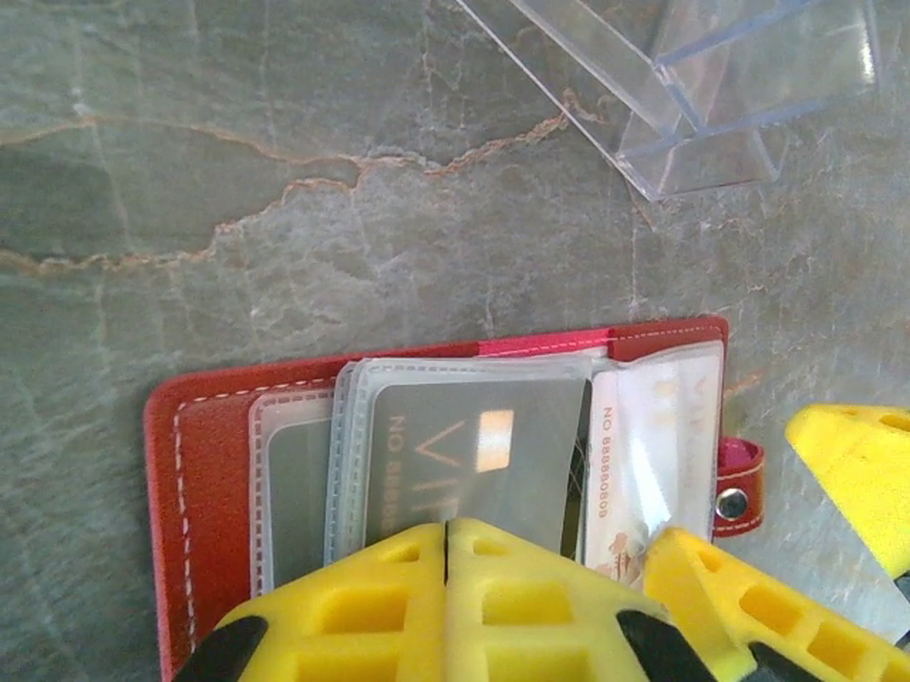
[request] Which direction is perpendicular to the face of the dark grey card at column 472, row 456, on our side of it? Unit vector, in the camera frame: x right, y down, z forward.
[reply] (0.60, 0.09, -0.79)
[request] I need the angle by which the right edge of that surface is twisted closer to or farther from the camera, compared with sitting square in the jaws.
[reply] farther by 38°
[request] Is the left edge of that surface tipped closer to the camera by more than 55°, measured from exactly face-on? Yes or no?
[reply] no
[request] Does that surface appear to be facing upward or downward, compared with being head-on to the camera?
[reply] down
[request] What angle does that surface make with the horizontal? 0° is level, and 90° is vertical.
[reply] 4°
